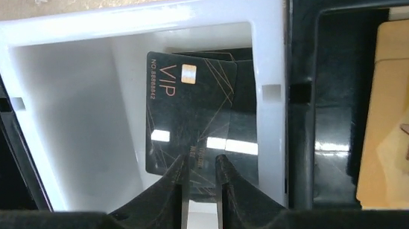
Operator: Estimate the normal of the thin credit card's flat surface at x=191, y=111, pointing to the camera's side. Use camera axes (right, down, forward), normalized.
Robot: (-0.18, 0.38, -0.91)
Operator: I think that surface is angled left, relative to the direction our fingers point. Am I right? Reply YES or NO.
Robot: YES
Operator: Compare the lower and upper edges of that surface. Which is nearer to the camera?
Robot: Upper.
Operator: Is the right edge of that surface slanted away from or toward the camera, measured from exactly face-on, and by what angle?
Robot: Toward by 14°.
